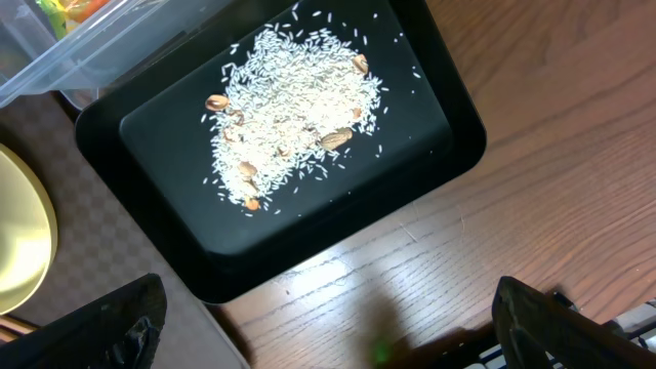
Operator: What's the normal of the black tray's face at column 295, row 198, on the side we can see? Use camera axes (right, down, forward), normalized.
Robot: (0.02, 0.26, -0.97)
